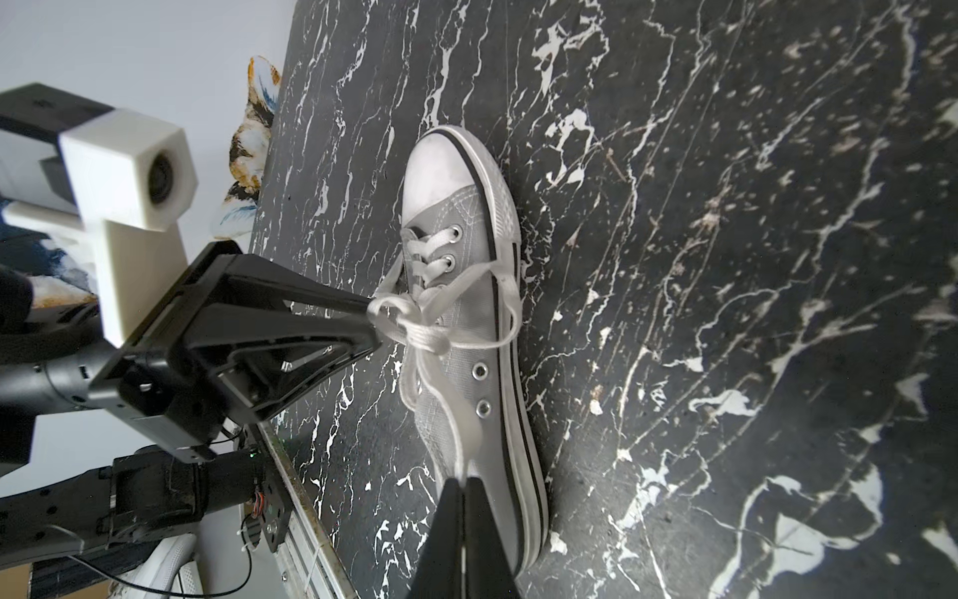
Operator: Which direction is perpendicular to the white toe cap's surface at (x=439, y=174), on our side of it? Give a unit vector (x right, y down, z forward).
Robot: [-0.40, -0.09, -0.91]
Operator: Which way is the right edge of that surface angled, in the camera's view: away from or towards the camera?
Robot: towards the camera
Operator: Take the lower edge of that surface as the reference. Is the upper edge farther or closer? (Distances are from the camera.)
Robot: farther
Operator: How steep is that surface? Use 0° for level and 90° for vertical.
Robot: 15°
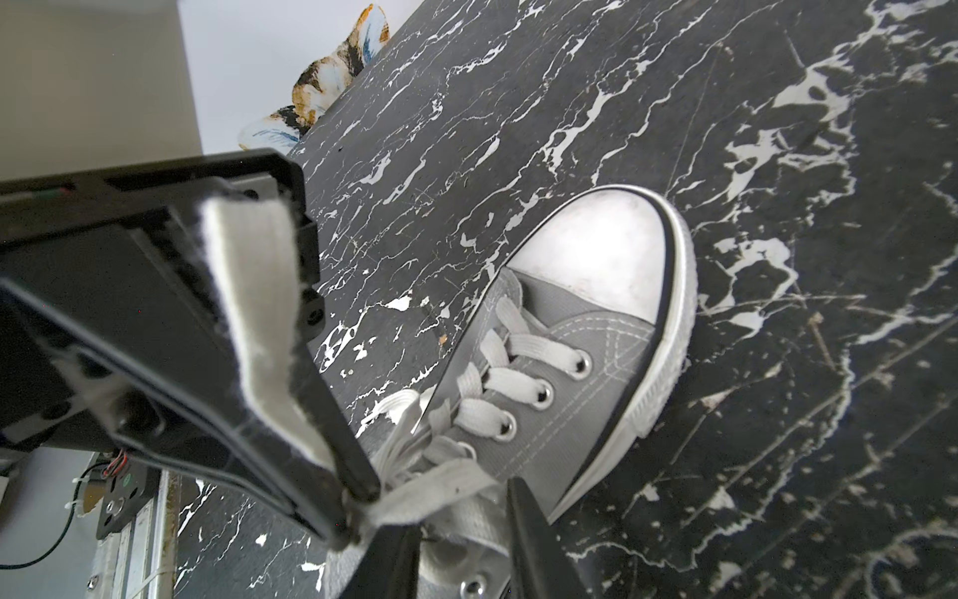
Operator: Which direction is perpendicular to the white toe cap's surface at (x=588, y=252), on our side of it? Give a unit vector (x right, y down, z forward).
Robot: [-0.52, -0.48, -0.70]
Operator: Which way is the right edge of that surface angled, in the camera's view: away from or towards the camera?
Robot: towards the camera
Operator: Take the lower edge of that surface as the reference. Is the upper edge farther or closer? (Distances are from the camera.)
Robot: farther
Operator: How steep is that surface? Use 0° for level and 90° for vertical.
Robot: 6°
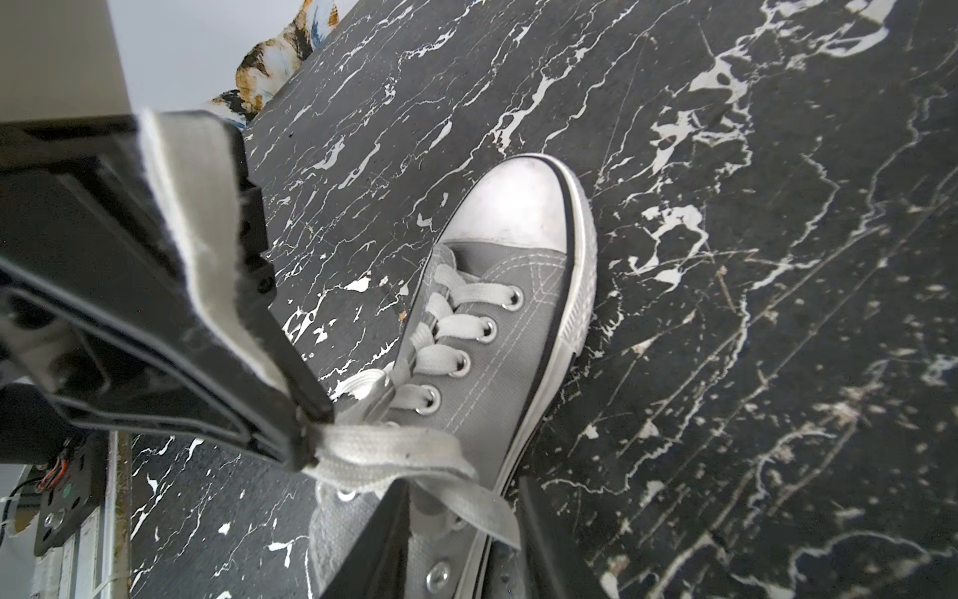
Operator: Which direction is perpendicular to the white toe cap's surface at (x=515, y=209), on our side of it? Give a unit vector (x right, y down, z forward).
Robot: [-0.39, -0.38, -0.84]
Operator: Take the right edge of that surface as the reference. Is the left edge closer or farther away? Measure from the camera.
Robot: farther away
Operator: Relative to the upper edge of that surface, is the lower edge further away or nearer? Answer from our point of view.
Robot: nearer
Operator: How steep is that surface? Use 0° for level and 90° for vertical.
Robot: 2°
